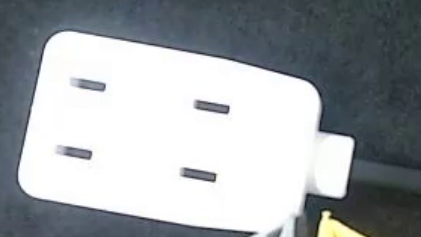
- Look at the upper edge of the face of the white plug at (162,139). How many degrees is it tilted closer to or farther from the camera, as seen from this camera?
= Farther by 4 degrees.
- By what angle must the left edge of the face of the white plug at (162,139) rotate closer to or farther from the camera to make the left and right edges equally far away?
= Turn it closer to the camera by 15 degrees.
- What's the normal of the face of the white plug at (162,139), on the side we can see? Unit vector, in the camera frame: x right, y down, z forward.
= (-0.19, -0.09, -0.98)
